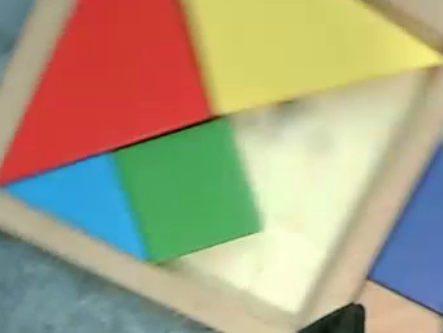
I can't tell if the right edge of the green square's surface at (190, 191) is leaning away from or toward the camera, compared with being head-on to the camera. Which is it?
toward
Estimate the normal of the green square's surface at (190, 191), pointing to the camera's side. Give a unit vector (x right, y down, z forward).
(-0.26, 0.05, -0.97)
